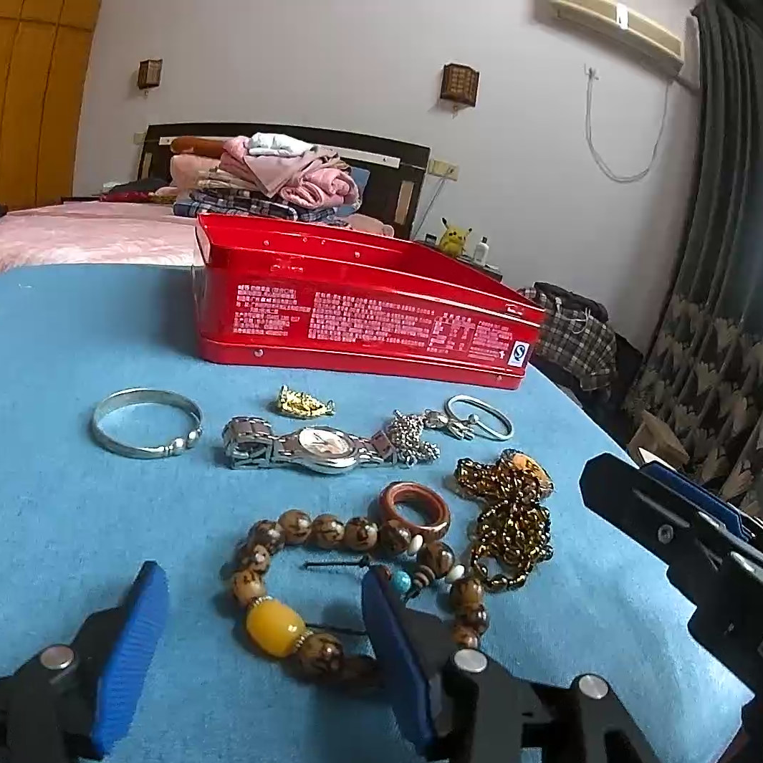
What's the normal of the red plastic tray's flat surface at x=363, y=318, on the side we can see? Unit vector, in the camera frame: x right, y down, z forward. (0.39, 0.44, -0.81)
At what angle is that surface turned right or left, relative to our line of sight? right by 22 degrees
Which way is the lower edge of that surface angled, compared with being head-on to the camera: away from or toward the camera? away from the camera
